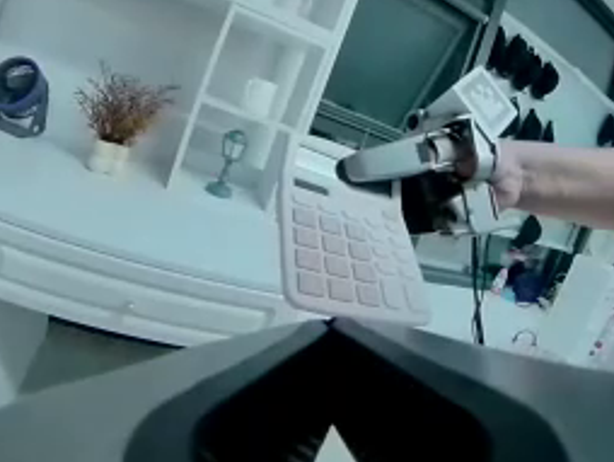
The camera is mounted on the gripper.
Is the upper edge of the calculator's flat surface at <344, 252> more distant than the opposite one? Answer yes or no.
yes
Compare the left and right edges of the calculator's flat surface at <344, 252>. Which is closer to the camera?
left
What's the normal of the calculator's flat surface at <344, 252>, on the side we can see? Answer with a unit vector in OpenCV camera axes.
x=0.46, y=-0.51, z=-0.73
